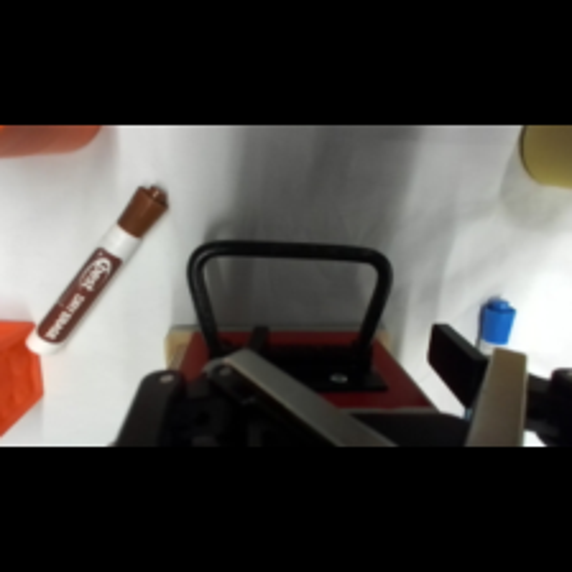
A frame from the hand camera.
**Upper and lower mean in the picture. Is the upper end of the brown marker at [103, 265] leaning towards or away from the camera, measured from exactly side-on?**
towards

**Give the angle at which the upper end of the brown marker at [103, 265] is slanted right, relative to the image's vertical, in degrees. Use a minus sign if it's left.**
37

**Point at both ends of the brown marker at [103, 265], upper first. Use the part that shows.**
[160, 189] and [37, 353]

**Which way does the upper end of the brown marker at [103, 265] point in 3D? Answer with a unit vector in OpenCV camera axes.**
x=0.64, y=-0.76, z=-0.11

